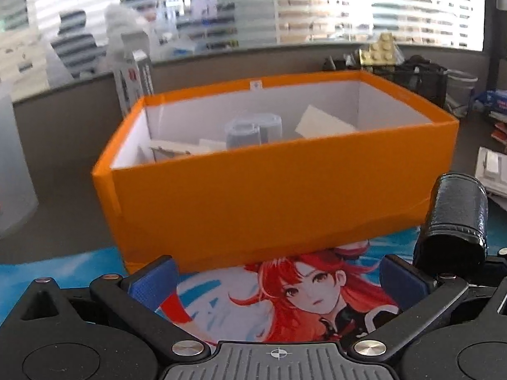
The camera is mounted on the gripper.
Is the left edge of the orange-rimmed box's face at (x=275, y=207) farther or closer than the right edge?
Closer
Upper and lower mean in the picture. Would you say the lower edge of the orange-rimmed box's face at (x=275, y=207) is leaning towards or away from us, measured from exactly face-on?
Away
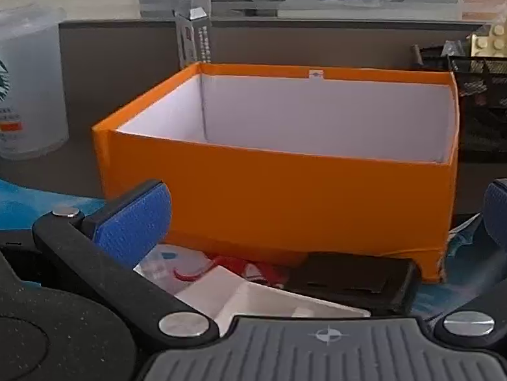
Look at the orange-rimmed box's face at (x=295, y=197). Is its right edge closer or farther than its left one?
Closer
